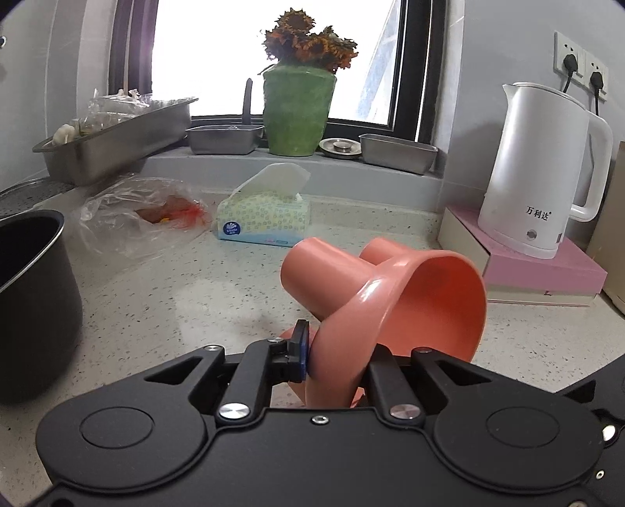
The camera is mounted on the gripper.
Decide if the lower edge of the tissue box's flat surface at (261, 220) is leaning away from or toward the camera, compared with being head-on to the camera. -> Away.
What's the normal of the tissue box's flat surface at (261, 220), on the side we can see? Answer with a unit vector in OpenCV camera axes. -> (-0.07, 0.37, -0.93)
